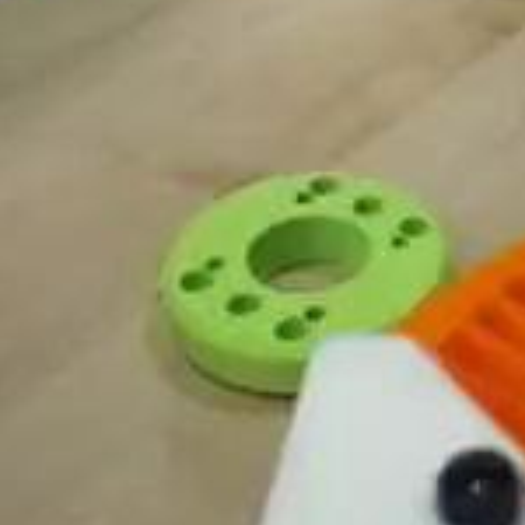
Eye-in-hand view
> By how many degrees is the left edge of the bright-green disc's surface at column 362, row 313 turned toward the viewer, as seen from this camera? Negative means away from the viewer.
-7
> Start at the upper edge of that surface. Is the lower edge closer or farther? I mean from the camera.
closer
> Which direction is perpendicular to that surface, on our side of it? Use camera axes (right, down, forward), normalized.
x=-0.13, y=-0.76, z=-0.64
